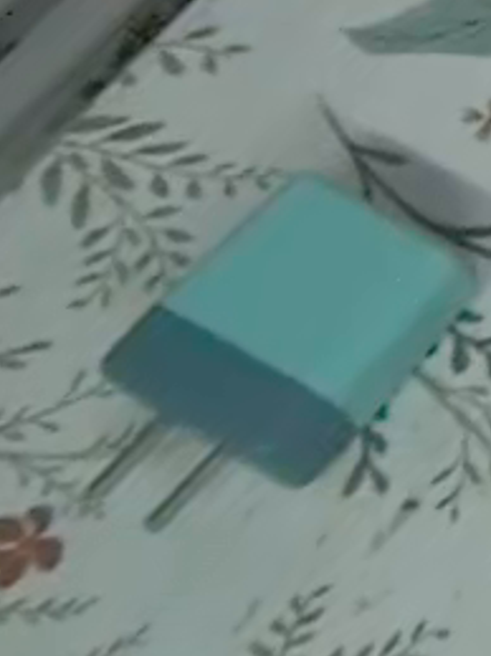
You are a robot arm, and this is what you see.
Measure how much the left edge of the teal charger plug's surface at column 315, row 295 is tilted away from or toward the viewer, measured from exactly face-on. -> Away by 5°
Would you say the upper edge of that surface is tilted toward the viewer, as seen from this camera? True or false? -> False
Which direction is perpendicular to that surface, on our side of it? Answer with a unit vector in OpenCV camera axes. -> (-0.10, -0.32, -0.94)
